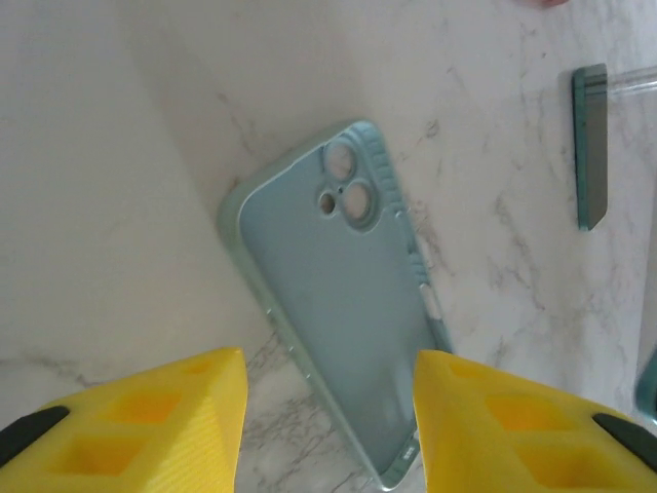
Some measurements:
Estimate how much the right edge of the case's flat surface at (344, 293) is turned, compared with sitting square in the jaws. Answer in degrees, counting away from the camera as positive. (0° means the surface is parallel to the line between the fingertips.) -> 45
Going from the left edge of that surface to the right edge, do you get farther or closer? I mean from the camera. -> farther
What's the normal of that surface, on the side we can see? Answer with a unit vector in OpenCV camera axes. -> x=0.69, y=0.06, z=-0.72
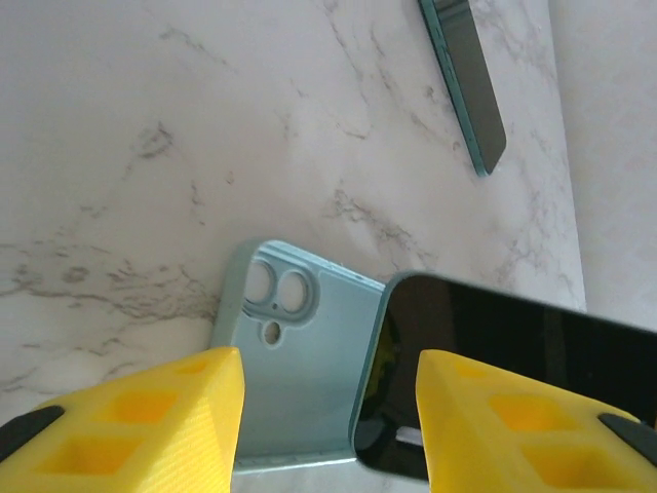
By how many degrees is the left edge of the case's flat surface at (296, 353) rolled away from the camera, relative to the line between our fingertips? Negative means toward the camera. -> -49
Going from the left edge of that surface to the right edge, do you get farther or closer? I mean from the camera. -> farther
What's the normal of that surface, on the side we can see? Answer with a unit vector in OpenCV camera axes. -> x=0.75, y=-0.10, z=-0.66
